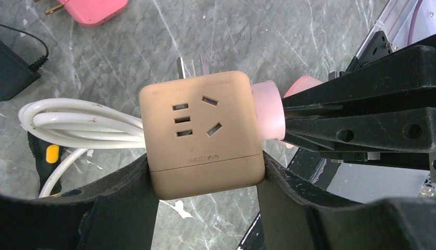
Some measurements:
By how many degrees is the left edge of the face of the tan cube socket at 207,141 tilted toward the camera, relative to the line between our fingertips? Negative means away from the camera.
2
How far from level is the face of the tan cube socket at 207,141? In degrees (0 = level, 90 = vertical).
29 degrees.
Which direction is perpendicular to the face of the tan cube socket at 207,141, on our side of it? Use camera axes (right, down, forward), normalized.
(0.03, -0.08, -1.00)
